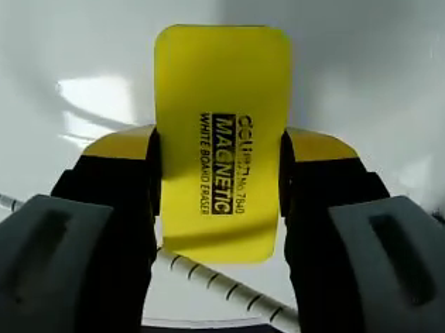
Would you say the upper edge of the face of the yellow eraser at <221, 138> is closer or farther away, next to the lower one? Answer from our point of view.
Closer.
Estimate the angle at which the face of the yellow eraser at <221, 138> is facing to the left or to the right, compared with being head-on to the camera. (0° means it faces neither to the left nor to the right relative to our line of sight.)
0 deg.
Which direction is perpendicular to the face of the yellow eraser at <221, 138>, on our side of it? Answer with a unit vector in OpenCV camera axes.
(0.01, 0.41, -0.91)
